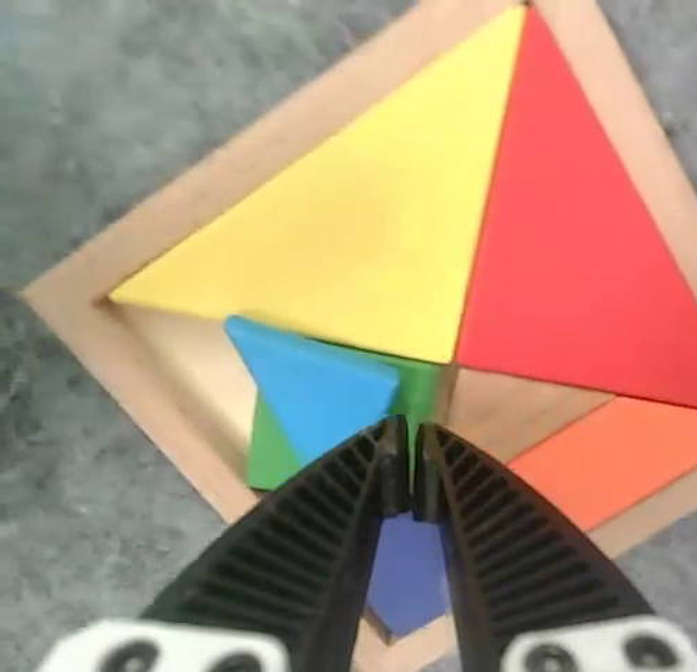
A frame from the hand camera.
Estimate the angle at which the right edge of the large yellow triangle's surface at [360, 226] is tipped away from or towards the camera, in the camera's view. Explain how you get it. Normal (right, down, forward): (-0.09, 0.28, -0.96)
Result: Towards the camera by 5°.
